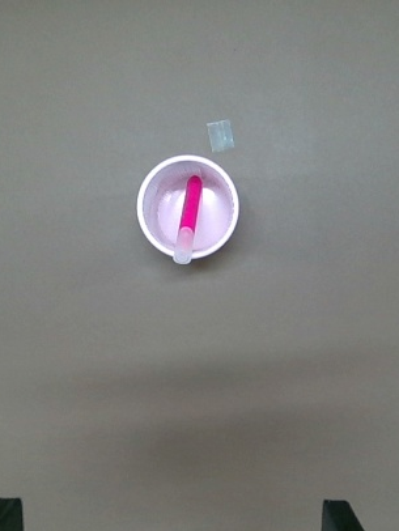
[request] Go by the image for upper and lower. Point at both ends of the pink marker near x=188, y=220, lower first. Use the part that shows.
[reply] x=181, y=263 and x=196, y=175
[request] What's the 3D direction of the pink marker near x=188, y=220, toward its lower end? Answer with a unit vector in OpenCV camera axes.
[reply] [-0.11, 0.74, -0.66]
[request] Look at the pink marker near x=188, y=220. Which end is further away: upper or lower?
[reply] upper
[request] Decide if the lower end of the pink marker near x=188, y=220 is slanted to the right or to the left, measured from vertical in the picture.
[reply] left
